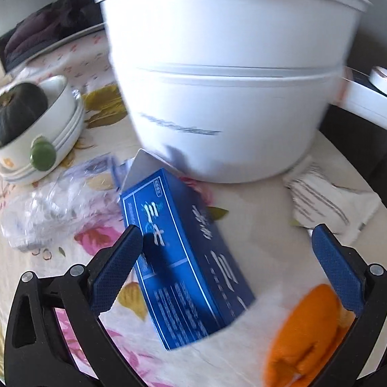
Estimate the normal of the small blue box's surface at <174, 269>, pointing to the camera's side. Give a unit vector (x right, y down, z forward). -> x=-0.43, y=-0.39, z=-0.81
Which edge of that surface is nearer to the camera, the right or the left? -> Right.
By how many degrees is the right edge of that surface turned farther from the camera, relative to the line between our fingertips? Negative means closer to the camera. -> -17
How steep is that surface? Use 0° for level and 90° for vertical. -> 20°.
